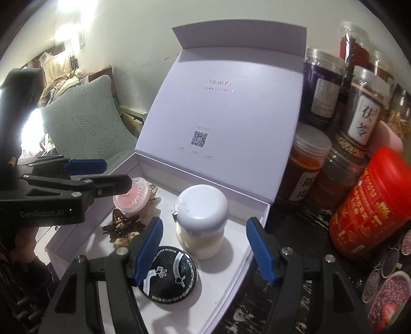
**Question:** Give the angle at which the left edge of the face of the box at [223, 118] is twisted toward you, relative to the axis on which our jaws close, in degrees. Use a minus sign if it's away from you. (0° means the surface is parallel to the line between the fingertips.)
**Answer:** -22

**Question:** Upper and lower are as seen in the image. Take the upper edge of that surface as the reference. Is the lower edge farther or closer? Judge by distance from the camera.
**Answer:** Closer

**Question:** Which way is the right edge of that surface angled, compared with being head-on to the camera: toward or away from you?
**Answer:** Toward me

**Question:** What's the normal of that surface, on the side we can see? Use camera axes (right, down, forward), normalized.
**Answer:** (-0.37, -0.13, -0.92)

